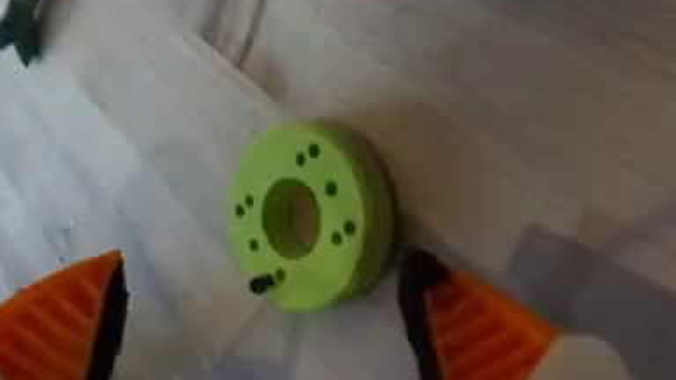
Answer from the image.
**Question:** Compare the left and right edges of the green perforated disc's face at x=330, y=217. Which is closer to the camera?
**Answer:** Right.

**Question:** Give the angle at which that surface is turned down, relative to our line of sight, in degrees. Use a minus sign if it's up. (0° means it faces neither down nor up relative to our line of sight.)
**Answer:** 5

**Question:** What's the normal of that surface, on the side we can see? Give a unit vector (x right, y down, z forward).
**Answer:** (-0.64, 0.03, -0.77)

